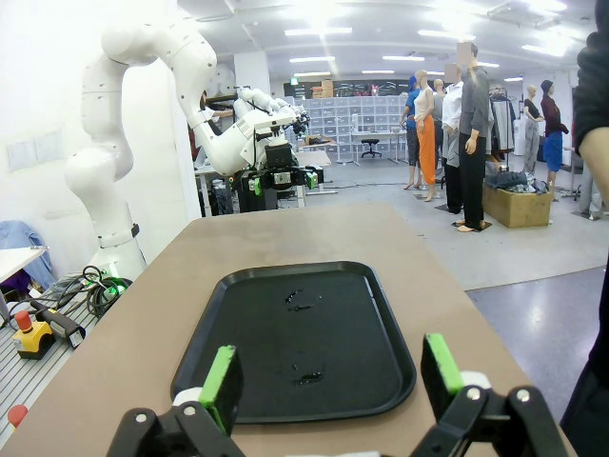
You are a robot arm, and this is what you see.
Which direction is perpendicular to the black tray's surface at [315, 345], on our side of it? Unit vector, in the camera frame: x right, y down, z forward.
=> [-0.11, -0.94, -0.32]
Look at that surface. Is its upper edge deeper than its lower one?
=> Yes
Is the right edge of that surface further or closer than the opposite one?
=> Closer
